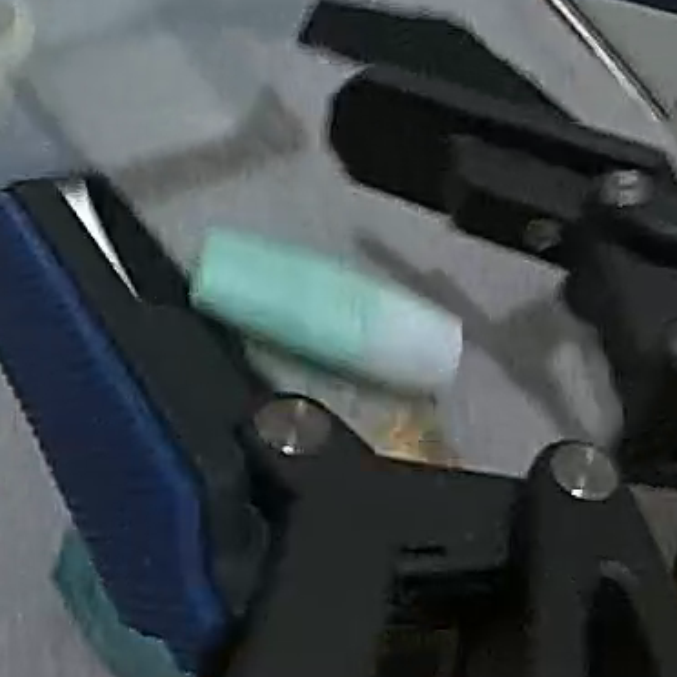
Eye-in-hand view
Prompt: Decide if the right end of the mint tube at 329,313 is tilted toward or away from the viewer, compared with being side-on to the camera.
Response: Away

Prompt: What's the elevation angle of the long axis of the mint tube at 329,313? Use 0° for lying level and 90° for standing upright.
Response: 4°

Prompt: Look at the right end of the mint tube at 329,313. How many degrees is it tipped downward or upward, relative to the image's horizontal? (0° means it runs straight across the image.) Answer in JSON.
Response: {"direction": "down", "degrees": 22}

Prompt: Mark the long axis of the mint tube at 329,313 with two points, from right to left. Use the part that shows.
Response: 459,365 and 197,258

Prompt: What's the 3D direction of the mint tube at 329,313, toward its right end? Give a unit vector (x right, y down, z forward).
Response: x=0.88, y=0.38, z=0.27

